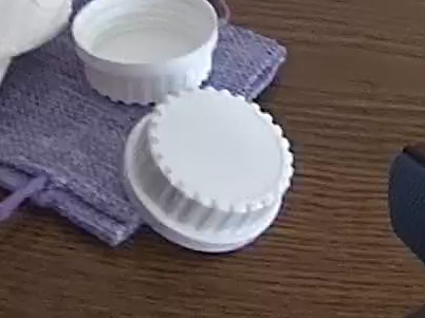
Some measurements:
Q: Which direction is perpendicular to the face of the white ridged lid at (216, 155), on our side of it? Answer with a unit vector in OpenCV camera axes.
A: x=0.41, y=-0.48, z=-0.78
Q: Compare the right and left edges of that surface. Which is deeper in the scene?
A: The right edge
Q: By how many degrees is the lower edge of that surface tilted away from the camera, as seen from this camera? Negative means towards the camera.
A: -32
